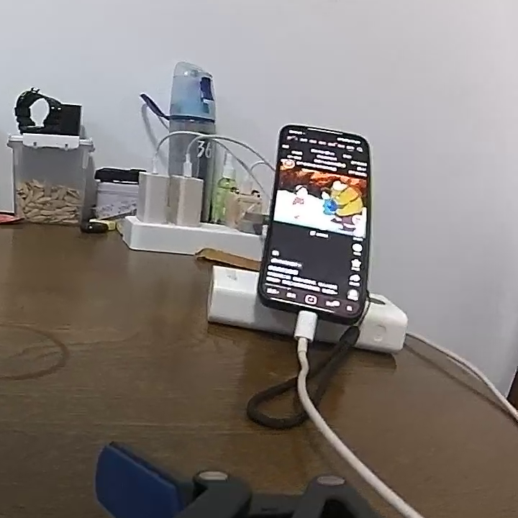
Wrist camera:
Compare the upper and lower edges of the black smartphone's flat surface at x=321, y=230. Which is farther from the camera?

Upper.

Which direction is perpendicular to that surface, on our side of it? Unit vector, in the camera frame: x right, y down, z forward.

(0.01, -0.54, -0.84)

